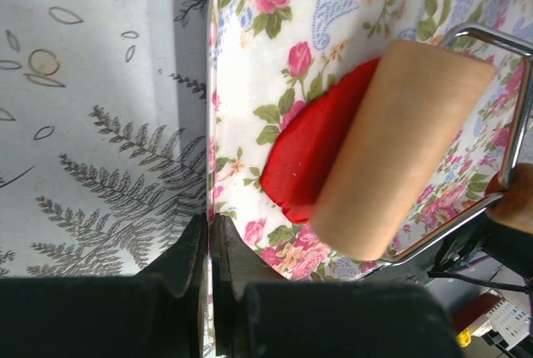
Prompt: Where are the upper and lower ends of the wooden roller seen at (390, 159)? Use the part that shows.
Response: (445, 48) and (342, 253)

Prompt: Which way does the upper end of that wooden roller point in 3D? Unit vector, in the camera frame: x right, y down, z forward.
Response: (0.28, -0.87, -0.40)

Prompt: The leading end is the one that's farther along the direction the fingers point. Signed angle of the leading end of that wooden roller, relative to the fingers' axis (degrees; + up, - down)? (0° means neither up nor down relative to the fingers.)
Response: 67

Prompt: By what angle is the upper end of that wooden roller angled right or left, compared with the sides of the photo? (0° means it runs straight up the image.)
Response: Right by 27°.

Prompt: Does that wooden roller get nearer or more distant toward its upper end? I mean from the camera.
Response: Nearer.

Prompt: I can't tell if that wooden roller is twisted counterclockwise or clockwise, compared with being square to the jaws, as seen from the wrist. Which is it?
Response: Clockwise.

